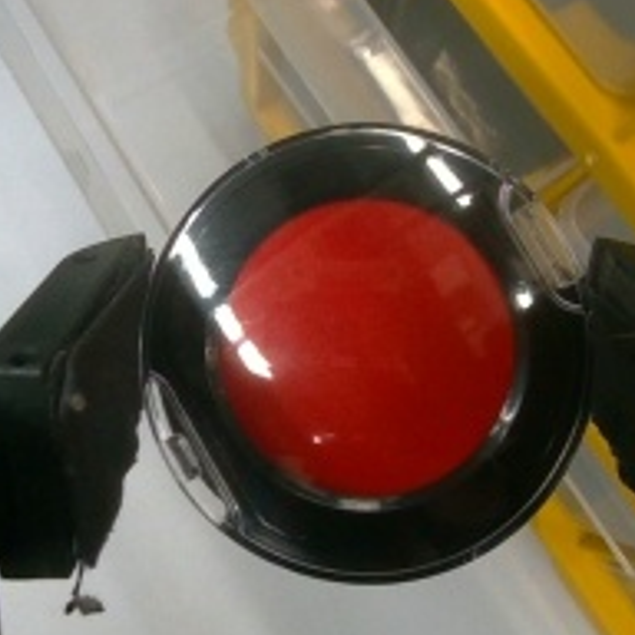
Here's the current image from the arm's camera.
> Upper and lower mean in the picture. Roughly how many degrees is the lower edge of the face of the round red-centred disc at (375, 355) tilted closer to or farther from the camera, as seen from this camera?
Farther by 4 degrees.
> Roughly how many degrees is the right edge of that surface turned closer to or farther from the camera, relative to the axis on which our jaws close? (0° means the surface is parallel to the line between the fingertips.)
0 degrees.
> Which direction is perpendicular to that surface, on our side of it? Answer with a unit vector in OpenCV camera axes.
(0.03, 0.02, -1.00)
